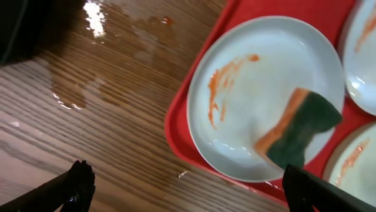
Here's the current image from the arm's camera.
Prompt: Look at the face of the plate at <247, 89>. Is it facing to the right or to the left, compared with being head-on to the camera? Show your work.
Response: Normal (right, down, forward): (0.14, 0.21, -0.97)
Result: To the right

